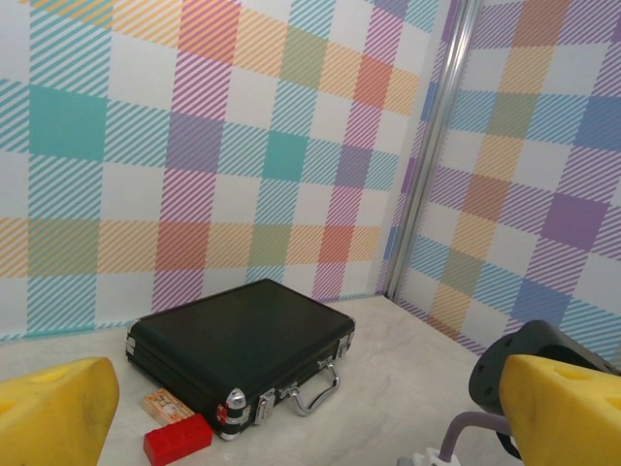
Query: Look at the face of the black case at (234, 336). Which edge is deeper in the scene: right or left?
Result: right
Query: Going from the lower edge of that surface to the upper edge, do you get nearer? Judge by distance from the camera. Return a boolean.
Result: false
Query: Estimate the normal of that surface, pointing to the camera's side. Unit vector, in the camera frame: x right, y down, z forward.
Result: x=0.20, y=-0.95, z=-0.25
